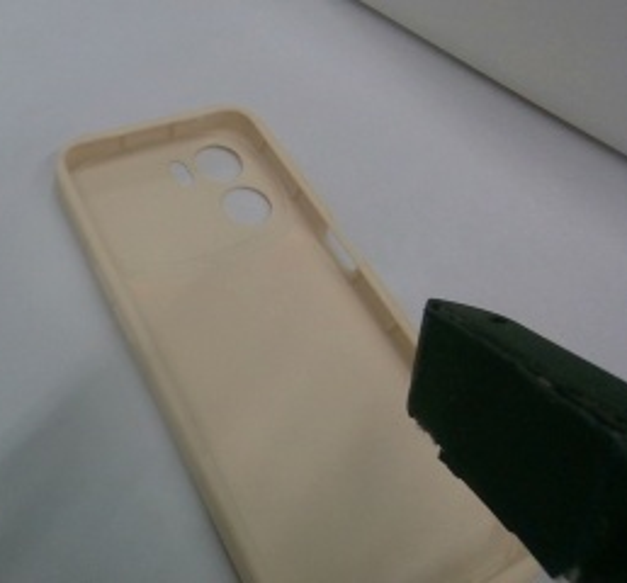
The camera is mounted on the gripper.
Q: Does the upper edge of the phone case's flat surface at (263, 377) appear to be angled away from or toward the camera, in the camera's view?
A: away from the camera
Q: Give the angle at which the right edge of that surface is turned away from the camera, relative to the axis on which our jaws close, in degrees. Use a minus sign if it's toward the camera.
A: 7
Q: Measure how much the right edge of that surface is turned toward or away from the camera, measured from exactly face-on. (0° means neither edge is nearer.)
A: 21° away from the camera
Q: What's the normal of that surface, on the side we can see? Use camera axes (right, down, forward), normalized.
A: x=0.40, y=-0.49, z=-0.77
